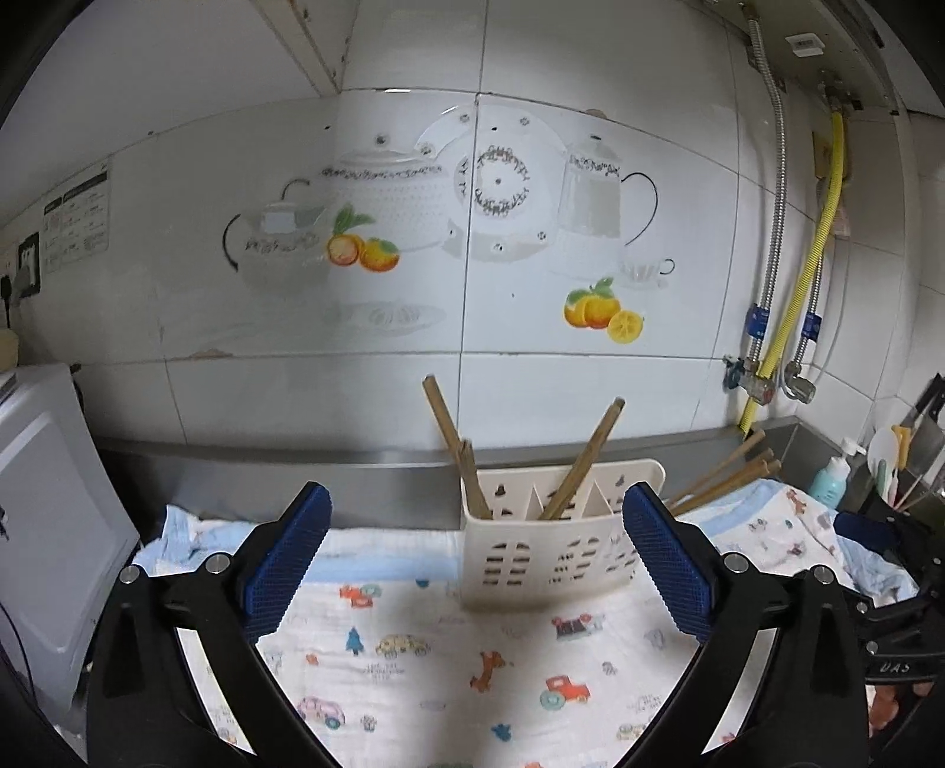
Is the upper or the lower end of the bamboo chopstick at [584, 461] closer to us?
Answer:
Upper.
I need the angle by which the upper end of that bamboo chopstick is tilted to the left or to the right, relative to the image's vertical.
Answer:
32° right.
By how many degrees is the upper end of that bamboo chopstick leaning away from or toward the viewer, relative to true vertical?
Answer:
5° away.
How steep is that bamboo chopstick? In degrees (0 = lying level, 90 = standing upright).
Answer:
75°.
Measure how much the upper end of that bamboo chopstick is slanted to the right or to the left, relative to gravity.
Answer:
14° right.
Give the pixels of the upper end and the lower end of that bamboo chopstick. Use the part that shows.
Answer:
[621, 397] and [544, 523]
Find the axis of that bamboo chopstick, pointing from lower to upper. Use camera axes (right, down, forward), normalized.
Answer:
(0.32, -0.85, -0.42)
